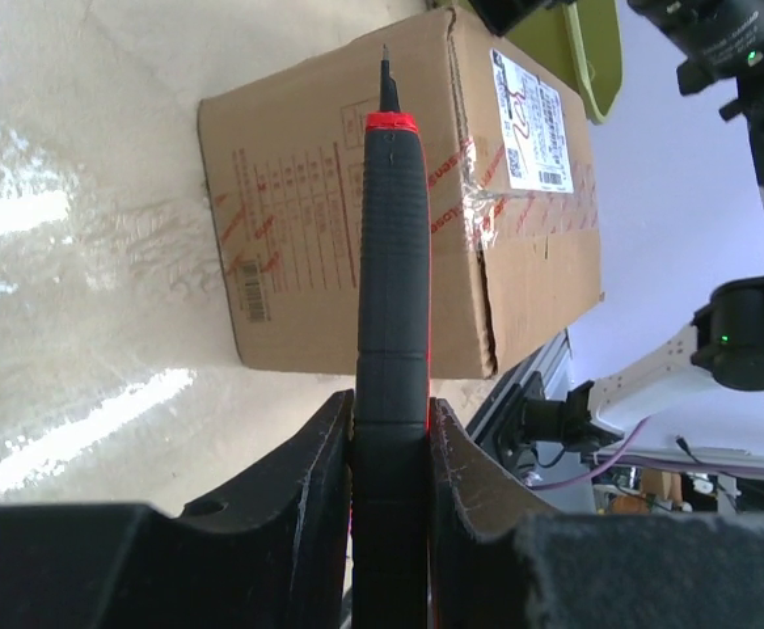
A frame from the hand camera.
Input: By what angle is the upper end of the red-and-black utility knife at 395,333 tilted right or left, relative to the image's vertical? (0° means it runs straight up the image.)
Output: 0°
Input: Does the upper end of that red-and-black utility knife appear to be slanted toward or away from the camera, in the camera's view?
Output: Away from the camera
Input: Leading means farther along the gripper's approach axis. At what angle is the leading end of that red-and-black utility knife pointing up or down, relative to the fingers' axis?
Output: Up by 33°
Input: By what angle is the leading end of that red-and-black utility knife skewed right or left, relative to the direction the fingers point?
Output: 0°
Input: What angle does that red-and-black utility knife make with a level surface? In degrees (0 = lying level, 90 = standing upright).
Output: 3°
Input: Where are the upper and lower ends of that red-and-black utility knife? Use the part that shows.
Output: 396,48 and 394,627
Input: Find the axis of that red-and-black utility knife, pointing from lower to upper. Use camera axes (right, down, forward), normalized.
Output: x=0.01, y=-0.99, z=0.17
